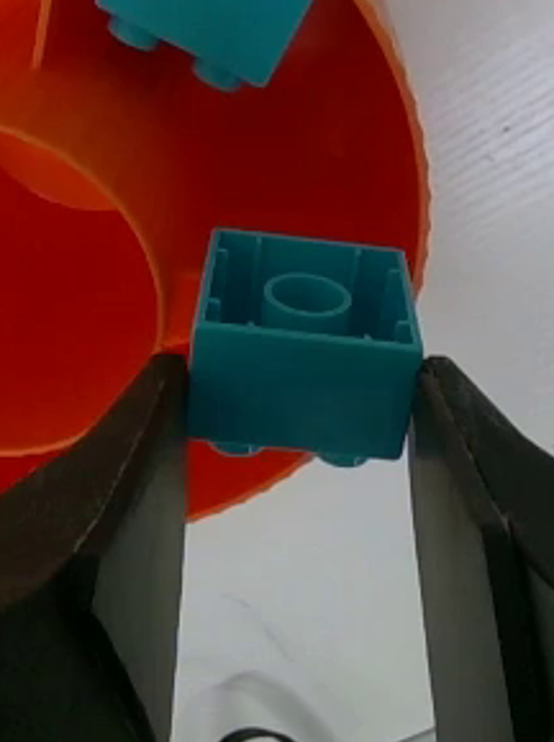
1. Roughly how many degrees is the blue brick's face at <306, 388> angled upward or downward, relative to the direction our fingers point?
Up by 27°.
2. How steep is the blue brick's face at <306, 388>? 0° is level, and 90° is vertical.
5°.
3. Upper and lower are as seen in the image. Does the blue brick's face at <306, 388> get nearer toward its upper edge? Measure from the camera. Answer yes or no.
Yes.
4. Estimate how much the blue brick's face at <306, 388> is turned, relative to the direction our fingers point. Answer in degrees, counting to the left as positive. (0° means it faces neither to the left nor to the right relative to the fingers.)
-1
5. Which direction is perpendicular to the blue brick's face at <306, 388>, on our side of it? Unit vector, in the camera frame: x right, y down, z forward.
(-0.01, 0.50, -0.87)
